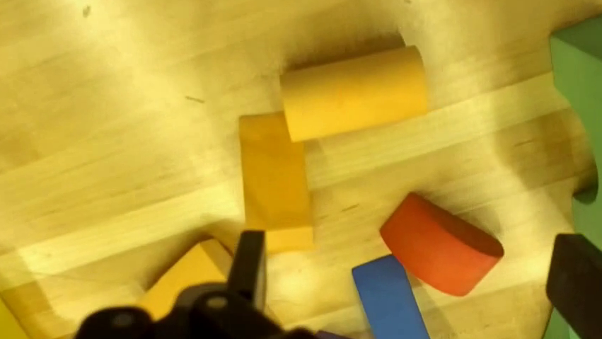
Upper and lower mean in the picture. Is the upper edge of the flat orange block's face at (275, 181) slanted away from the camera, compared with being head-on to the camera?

Yes.

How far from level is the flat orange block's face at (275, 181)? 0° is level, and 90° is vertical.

42°.

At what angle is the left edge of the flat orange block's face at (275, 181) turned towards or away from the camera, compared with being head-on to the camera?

5° away.

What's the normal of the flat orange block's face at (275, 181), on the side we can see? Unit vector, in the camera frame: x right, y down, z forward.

x=-0.04, y=-0.26, z=-0.97

